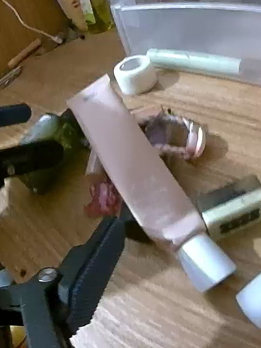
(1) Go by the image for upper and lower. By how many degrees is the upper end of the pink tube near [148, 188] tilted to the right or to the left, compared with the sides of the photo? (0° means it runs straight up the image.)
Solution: to the left by 35°
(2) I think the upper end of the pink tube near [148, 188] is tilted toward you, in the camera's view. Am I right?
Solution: no
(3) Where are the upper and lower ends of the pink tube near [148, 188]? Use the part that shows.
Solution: [84, 88] and [220, 281]
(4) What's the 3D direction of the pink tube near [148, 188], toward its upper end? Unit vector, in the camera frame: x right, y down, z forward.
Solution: x=-0.49, y=-0.72, z=0.49
